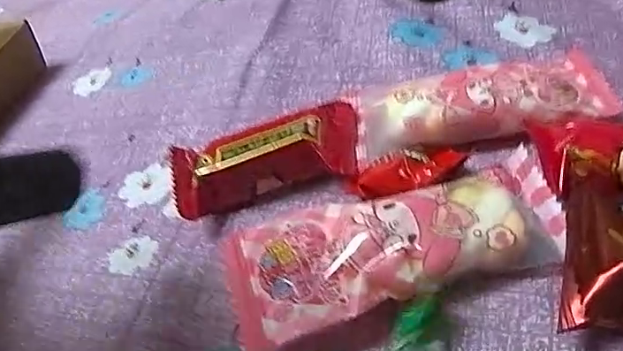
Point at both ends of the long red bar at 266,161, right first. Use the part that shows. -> 364,131 and 170,194
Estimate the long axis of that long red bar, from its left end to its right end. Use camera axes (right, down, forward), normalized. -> (0.96, -0.29, -0.05)
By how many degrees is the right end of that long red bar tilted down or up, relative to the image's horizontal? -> 18 deg up
